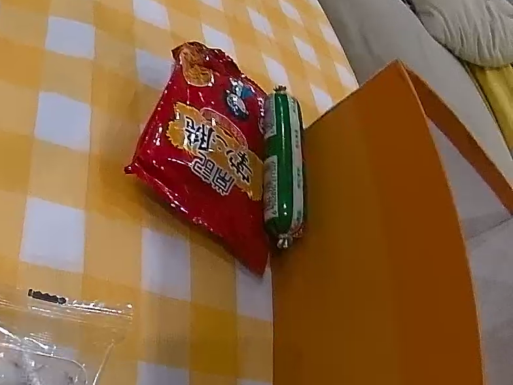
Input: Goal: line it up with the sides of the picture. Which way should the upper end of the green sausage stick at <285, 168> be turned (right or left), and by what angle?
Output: turn it 1° right
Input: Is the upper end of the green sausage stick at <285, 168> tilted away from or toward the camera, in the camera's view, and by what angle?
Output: 32° away from the camera
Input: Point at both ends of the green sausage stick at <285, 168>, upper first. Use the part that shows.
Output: <280, 86> and <284, 249>
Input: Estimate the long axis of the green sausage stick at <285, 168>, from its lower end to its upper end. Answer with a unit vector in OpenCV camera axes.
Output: x=0.04, y=-0.88, z=0.48
